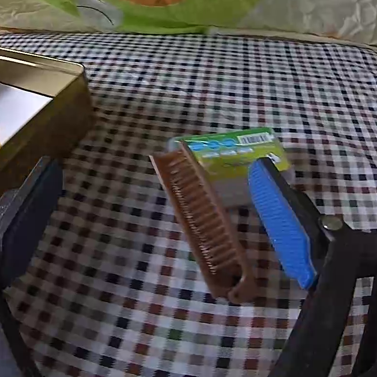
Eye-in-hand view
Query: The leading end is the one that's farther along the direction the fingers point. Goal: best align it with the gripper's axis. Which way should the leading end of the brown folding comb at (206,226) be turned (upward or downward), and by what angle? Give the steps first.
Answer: Ends: upper (171,146); lower (241,305)
Axis, lower to upper (right, down, forward): (-0.38, -0.88, 0.29)
Fingers: (-0.11, -0.58, 0.81)
Result: turn it 34 degrees down
